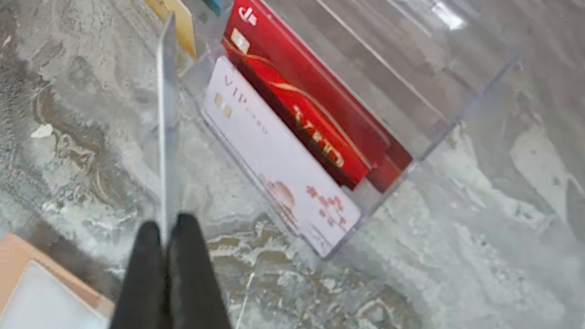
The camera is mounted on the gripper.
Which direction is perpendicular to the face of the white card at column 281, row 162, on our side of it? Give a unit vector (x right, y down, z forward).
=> [-0.66, 0.52, -0.54]
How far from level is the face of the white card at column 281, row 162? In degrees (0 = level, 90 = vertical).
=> 60 degrees
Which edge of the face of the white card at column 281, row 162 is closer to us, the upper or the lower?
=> upper
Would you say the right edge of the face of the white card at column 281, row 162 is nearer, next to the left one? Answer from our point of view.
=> yes
